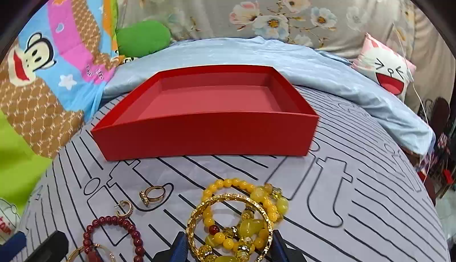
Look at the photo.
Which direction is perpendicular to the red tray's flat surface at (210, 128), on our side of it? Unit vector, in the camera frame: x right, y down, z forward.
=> x=-0.02, y=0.56, z=-0.83
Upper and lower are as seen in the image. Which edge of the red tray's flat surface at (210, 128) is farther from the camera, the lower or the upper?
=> Lower.
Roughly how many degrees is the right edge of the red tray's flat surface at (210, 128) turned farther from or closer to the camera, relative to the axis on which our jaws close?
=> 1° closer.
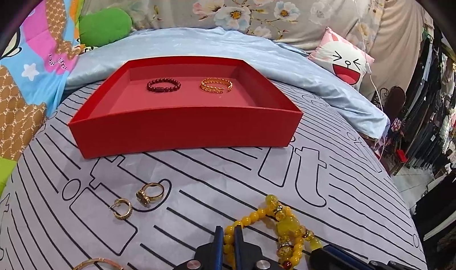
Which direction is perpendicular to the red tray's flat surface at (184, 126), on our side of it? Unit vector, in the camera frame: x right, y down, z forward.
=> x=0.20, y=0.64, z=-0.75
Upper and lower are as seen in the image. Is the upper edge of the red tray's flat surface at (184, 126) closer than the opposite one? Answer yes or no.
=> Yes.
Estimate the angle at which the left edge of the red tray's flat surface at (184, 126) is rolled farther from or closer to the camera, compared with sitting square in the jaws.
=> 11° closer.
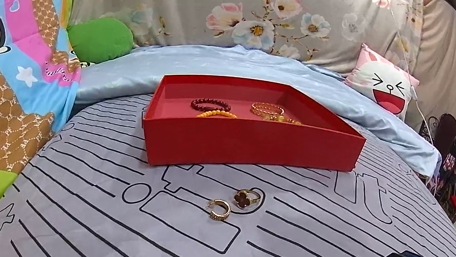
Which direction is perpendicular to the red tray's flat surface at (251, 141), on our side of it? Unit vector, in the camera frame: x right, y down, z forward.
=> x=0.17, y=0.44, z=-0.88
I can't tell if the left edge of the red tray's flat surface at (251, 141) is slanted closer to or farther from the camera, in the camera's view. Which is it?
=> Closer.
